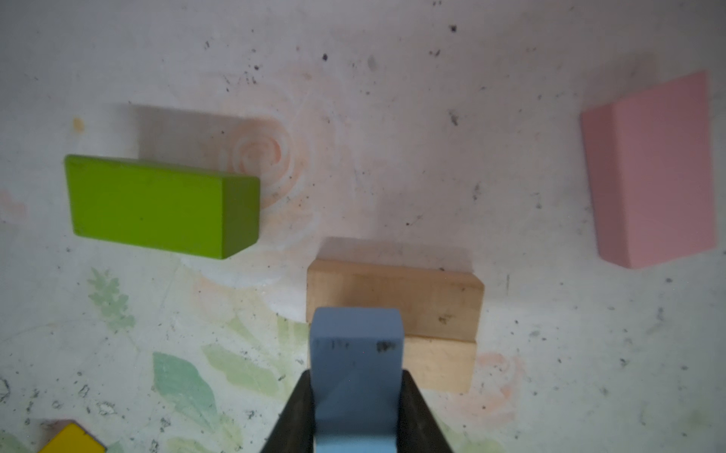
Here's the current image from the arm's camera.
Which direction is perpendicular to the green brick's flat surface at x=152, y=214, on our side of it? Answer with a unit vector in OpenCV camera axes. [-0.06, 0.19, -0.98]
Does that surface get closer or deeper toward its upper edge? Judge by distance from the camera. closer
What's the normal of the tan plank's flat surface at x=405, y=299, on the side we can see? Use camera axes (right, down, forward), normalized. [-0.05, 0.15, -0.99]
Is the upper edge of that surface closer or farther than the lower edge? closer
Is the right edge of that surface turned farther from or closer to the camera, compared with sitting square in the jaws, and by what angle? closer by 5 deg
